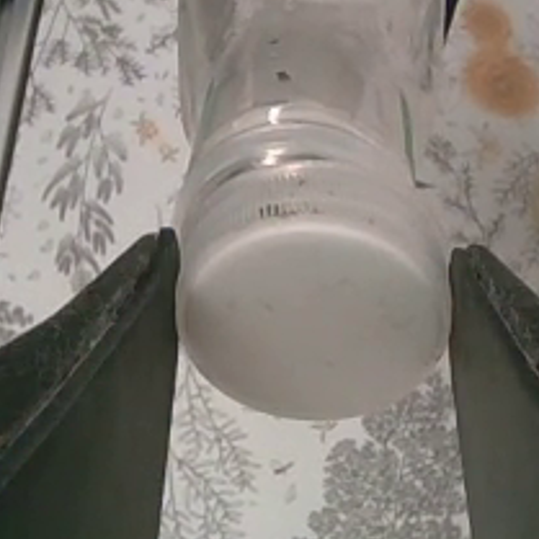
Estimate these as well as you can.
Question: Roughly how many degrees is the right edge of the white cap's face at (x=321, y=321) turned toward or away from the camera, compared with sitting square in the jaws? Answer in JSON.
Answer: {"direction": "away", "degrees": 1}

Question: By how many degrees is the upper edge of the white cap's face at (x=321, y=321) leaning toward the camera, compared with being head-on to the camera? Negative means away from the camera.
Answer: 40

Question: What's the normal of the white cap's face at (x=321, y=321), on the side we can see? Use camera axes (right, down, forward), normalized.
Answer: (-0.03, 0.61, -0.79)

